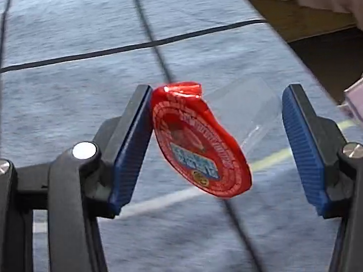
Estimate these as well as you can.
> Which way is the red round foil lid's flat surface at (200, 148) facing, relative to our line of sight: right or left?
Left.
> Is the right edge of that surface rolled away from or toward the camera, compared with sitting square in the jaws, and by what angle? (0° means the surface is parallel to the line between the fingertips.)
38 deg toward the camera.
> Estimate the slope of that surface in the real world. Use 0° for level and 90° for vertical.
82 deg.
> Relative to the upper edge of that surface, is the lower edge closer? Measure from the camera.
No.
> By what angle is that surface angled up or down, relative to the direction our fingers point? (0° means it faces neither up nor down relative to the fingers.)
6 deg down.
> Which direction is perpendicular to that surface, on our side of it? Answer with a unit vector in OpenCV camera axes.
[-0.68, 0.54, -0.50]
